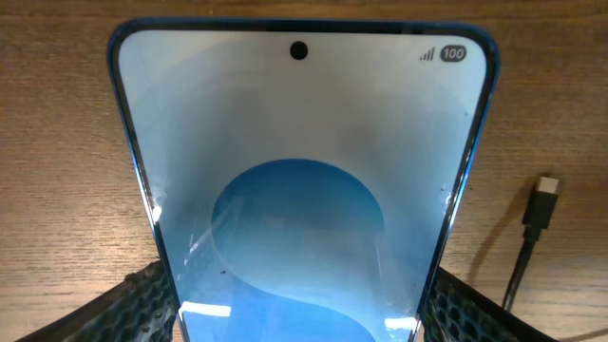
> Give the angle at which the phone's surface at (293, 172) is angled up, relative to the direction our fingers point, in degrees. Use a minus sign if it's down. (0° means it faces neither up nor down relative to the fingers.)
-1
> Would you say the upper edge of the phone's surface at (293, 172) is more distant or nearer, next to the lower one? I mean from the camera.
nearer
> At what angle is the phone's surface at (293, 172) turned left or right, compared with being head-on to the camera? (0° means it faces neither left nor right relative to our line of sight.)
6° left
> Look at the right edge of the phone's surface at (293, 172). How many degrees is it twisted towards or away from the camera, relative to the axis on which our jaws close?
3° towards the camera
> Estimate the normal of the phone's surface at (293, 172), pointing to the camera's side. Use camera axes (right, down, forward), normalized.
x=-0.05, y=0.46, z=-0.89
